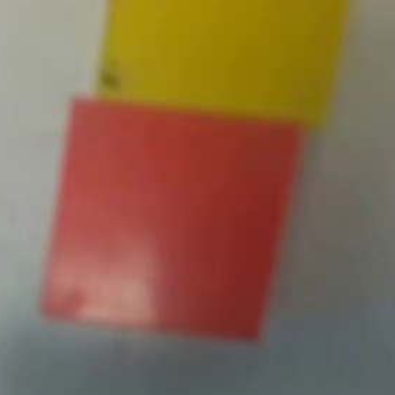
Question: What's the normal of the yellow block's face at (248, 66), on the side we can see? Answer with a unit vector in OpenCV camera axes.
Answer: (-0.05, 0.04, -1.00)

